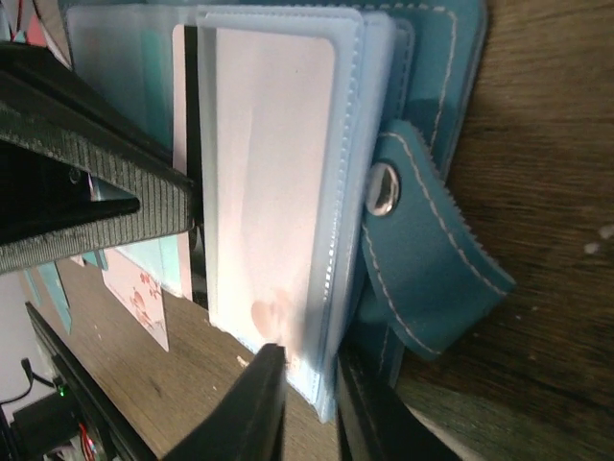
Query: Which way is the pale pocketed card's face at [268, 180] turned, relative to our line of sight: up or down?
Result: Down
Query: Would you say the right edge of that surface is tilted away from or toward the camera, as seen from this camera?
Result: Toward
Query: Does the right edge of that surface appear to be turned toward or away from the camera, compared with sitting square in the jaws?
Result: Toward
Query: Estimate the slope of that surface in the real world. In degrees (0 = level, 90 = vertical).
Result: 1 degree
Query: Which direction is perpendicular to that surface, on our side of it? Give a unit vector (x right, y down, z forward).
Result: [-0.68, 0.26, -0.68]
